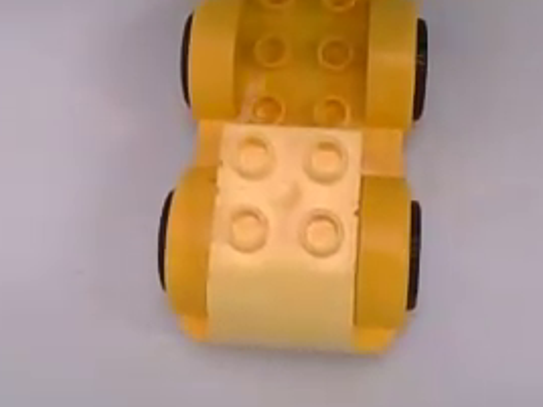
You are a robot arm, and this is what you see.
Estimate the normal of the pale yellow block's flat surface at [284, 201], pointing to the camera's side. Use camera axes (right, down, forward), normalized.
x=-0.11, y=-0.22, z=-0.97
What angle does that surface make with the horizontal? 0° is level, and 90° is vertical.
1°
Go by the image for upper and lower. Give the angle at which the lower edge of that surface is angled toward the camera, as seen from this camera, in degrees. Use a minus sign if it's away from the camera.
13
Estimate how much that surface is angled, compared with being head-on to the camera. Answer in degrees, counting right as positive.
-5
